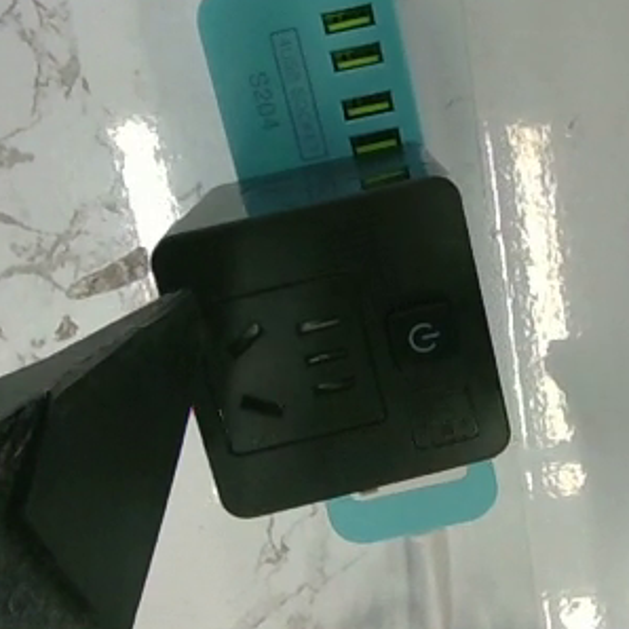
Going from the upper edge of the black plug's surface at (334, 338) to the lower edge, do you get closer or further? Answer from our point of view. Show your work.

Normal (right, down, forward): [-0.02, 0.33, -0.94]
Result: Further

